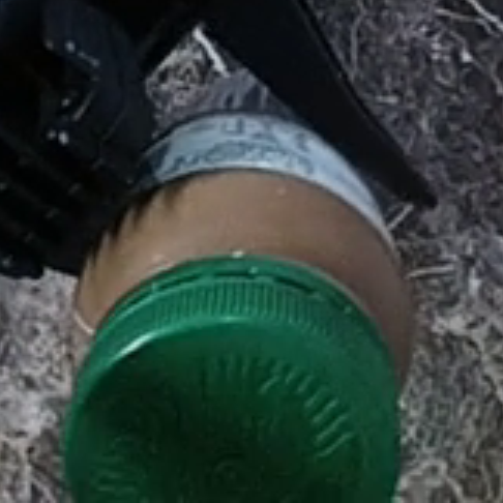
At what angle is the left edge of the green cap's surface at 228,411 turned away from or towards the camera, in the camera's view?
away by 4°
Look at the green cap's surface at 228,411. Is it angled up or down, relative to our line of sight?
down
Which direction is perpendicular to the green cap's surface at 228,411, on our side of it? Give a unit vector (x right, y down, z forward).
x=-0.05, y=0.37, z=-0.93
